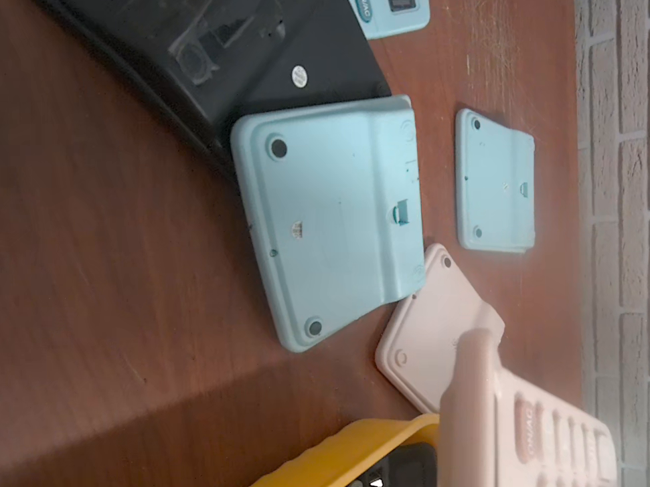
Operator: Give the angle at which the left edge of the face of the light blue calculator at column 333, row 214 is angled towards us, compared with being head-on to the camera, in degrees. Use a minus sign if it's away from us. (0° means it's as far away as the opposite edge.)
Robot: 35
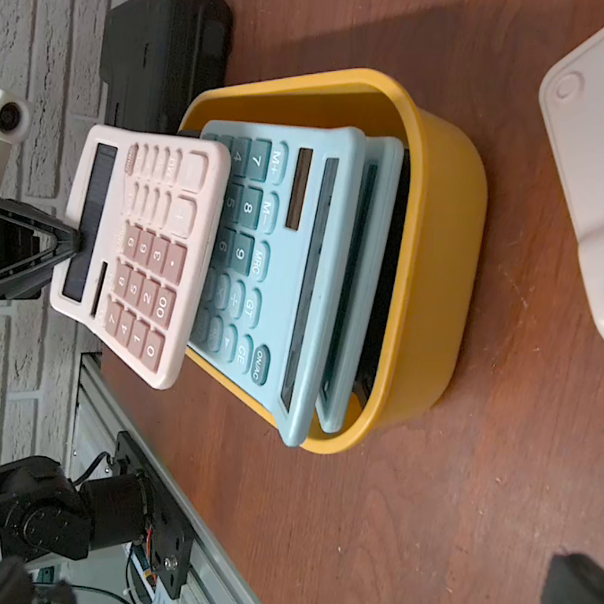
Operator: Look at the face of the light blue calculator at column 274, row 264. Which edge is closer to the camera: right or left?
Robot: The right edge.
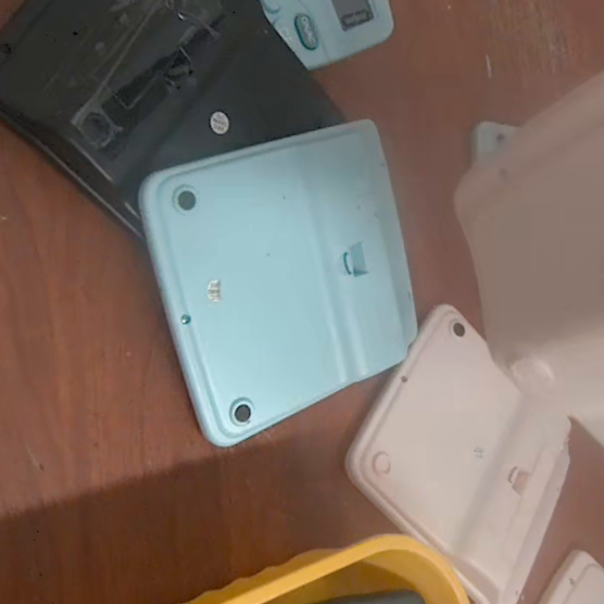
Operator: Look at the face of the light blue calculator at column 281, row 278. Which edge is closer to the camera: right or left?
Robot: The left edge.
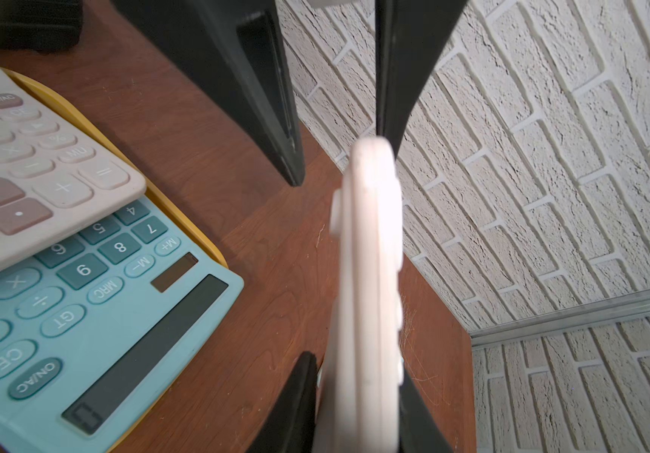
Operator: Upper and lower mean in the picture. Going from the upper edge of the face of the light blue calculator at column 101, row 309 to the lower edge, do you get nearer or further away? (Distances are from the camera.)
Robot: Nearer.
